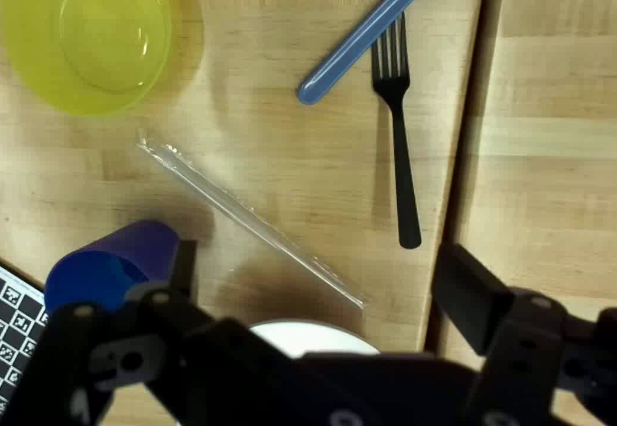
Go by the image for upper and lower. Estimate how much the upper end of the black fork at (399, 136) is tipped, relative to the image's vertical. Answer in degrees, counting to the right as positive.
-7
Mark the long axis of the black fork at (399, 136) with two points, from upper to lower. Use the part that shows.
(385, 18) and (412, 248)
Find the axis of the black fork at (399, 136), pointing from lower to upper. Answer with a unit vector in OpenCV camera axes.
(-0.11, -0.99, 0.04)
